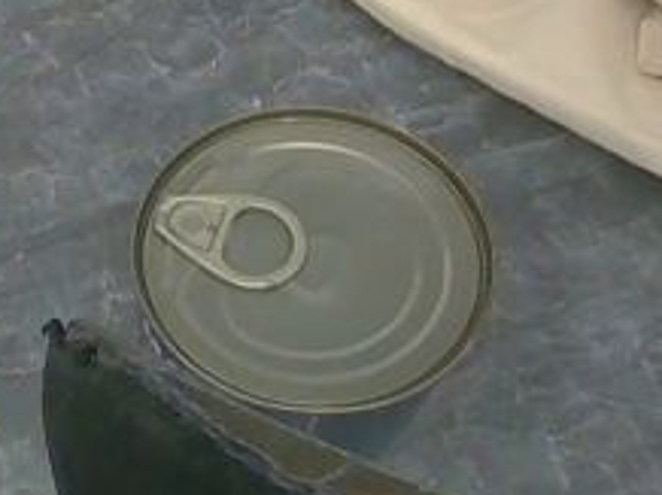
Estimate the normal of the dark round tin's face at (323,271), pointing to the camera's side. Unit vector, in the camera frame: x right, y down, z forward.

(0.14, -0.35, -0.93)

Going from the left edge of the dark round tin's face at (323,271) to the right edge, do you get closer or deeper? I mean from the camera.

deeper

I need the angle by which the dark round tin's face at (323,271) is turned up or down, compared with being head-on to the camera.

up by 19 degrees

